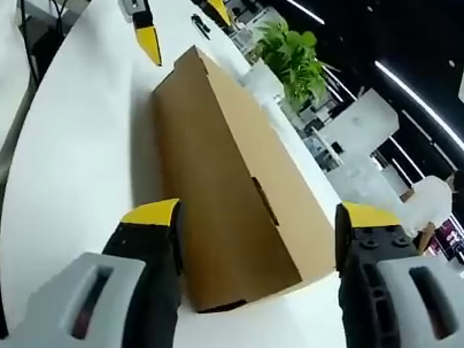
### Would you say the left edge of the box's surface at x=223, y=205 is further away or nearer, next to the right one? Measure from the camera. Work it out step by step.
Normal (right, down, forward): x=-0.64, y=-0.24, z=-0.73
Result: further away

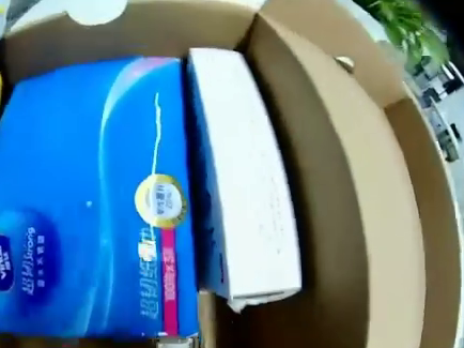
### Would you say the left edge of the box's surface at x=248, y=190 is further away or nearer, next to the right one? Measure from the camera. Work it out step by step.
Normal (right, down, forward): x=0.29, y=-0.44, z=-0.85
Result: nearer

